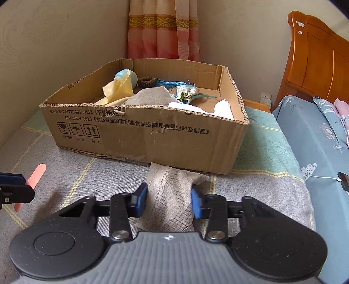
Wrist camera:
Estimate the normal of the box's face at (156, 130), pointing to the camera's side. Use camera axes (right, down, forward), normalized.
(-0.16, 0.63, -0.76)
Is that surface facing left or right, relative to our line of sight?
Left.
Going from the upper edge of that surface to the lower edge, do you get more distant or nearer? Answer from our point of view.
More distant.
